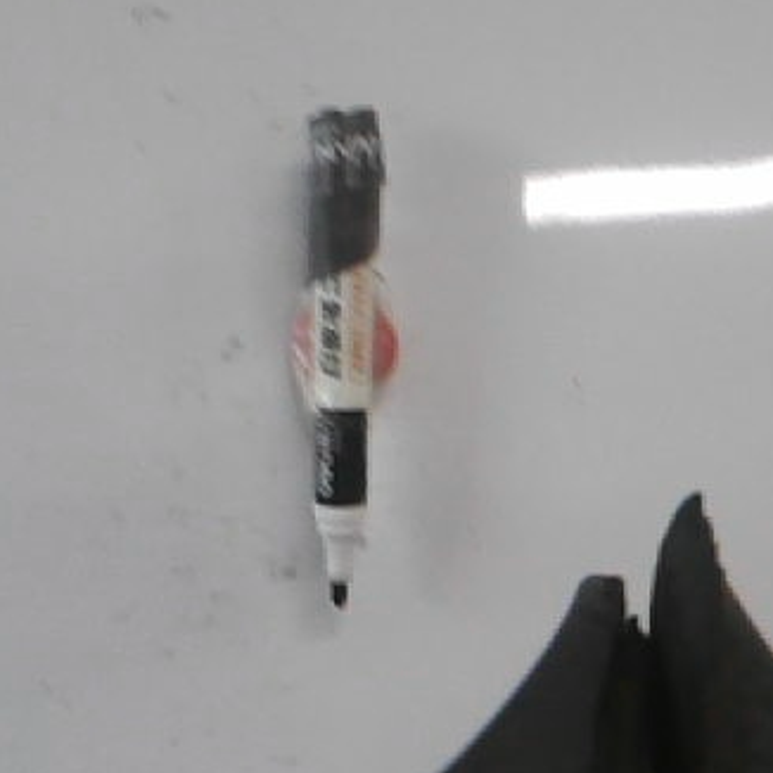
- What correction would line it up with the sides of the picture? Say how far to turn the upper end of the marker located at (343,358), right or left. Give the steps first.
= Ends: upper (347,108); lower (338,606)
Result: Turn it 1 deg left
